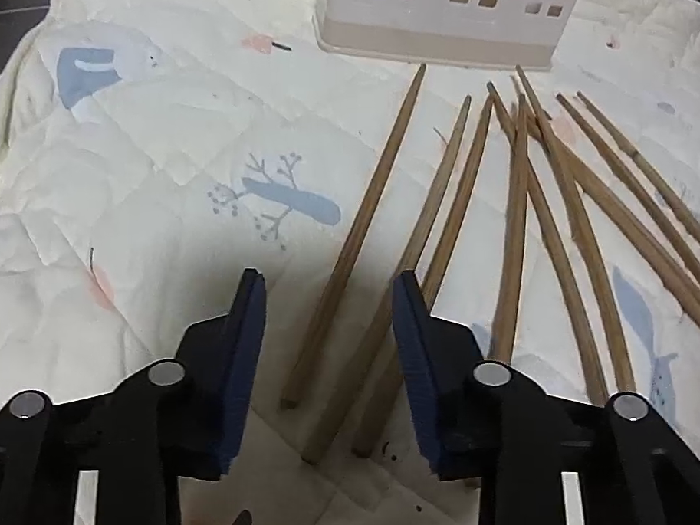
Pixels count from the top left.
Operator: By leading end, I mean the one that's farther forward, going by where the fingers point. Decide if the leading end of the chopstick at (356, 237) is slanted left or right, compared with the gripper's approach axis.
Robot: Right.
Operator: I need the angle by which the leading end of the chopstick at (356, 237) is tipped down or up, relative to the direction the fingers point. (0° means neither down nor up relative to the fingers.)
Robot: 26 degrees up.
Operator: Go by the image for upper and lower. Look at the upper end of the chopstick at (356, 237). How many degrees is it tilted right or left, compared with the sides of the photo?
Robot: 22 degrees right.
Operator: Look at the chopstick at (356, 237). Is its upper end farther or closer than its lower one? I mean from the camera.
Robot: Farther.
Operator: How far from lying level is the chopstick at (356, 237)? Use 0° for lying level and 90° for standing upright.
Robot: 0 degrees.
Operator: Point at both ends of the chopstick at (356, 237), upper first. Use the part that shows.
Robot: (423, 64) and (284, 406)
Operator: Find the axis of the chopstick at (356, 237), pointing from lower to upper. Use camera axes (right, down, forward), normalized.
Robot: (0.30, -0.76, 0.58)
